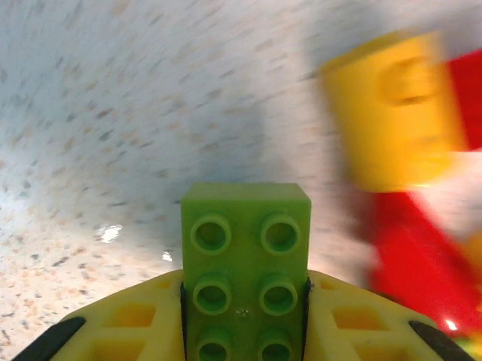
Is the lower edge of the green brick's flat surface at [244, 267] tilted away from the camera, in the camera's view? Yep.
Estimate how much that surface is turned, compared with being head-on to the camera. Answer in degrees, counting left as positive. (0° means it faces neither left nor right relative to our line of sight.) -3
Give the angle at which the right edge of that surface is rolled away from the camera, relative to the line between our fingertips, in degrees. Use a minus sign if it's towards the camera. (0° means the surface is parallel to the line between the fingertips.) 3
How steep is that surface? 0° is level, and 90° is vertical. 1°.
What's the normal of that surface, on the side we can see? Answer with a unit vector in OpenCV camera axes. (0.03, 0.15, -0.99)
